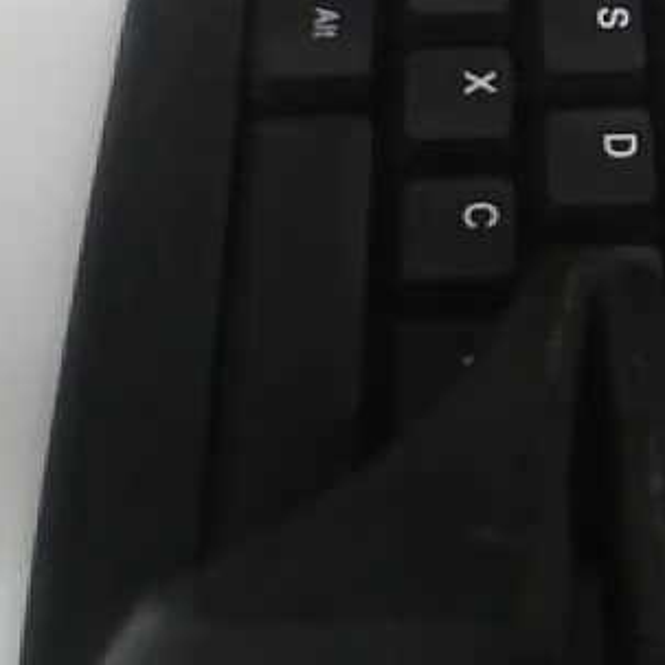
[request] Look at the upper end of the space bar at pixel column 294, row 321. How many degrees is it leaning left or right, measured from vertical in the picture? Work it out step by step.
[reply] Ends: upper column 311, row 114; lower column 274, row 547
Result: right by 5°
